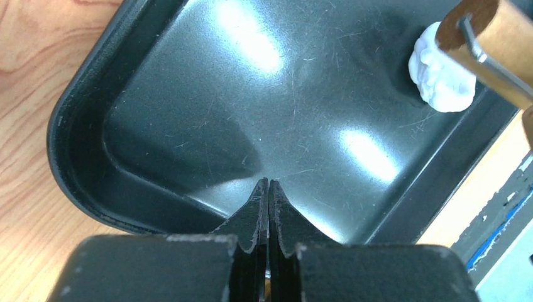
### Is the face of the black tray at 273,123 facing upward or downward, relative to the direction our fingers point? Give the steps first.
Normal (right, down, forward): [0.39, 0.33, -0.86]
Fingers: [0.02, -0.77, 0.64]
Result: Up

